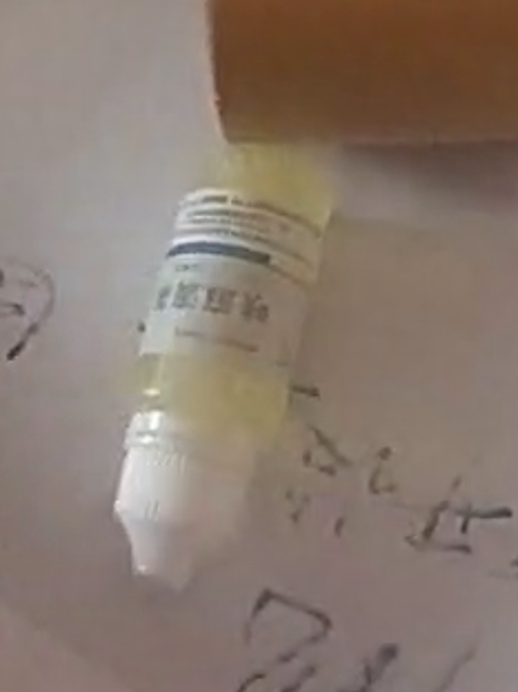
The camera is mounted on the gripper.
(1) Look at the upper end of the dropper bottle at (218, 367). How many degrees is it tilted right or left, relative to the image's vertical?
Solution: 14 degrees right
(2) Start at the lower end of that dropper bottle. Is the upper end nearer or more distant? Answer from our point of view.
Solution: more distant
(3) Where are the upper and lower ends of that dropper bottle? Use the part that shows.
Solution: (271, 144) and (163, 586)
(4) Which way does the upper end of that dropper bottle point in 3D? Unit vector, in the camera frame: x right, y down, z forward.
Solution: (0.21, -0.96, 0.18)
